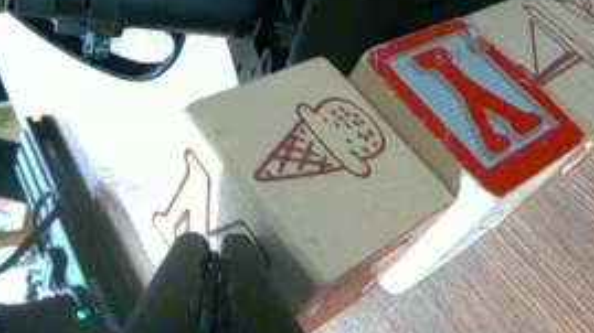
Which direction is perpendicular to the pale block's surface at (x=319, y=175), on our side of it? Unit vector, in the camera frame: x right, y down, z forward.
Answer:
(0.41, -0.54, -0.74)
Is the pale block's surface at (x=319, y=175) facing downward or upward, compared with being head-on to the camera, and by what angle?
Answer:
36° upward
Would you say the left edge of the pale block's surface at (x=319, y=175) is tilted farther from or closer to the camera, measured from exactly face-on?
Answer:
closer to the camera
